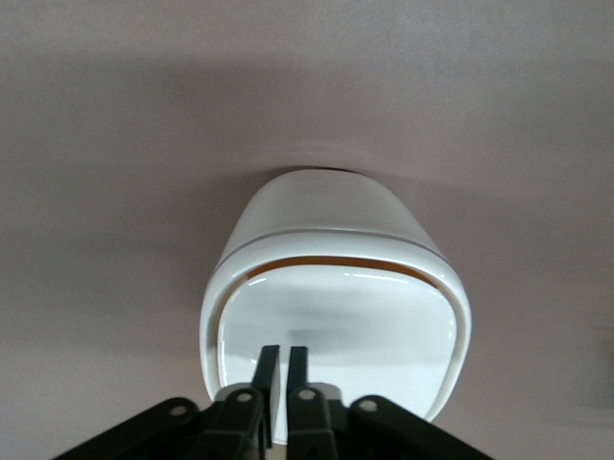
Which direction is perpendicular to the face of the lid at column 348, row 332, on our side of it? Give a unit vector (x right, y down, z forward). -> x=0.00, y=0.42, z=-0.91
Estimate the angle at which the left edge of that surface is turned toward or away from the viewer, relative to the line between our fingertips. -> 1° toward the viewer.
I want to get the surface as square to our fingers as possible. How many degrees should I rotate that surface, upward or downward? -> Turn it 17° upward.
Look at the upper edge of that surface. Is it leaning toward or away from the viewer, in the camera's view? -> Toward the viewer.
